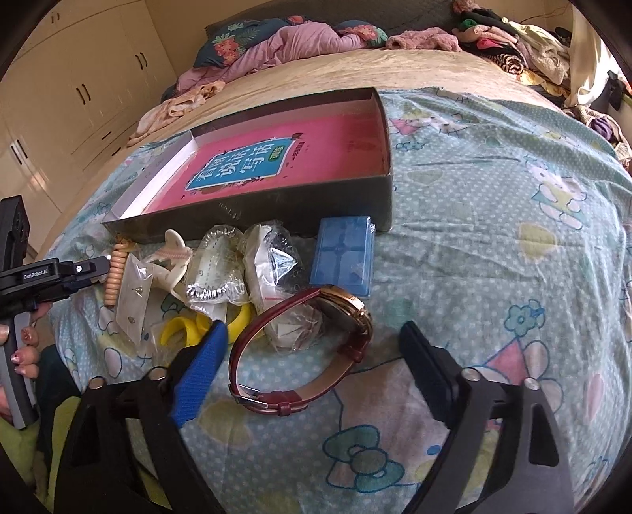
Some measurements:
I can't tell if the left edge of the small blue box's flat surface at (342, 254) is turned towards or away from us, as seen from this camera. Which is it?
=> Away.
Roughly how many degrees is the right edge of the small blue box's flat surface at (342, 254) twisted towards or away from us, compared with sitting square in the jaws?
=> Towards by 16°.
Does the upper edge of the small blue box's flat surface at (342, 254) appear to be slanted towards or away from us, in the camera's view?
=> Away.
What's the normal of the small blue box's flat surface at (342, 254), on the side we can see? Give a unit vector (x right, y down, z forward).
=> (-0.27, -0.43, -0.86)
